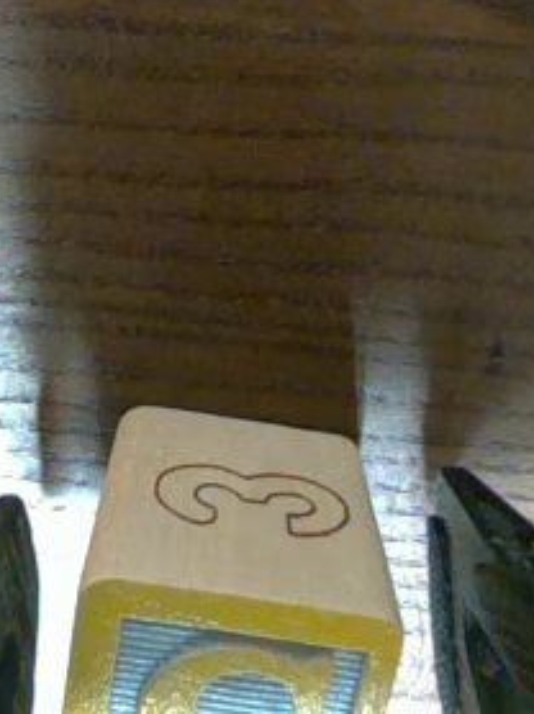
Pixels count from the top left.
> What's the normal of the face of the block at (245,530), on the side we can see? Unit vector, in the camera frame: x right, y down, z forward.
[0.15, -0.86, -0.48]
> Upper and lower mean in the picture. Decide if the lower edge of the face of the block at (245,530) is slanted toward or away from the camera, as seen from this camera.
Toward the camera
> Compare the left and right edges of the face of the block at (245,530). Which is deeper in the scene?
The right edge
